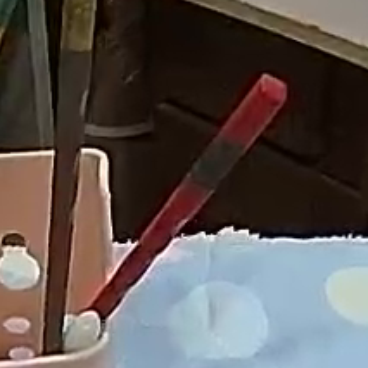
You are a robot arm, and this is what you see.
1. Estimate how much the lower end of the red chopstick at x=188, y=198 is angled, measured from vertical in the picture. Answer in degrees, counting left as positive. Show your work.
Ends: lower x=95, y=316; upper x=280, y=79
Result: 38
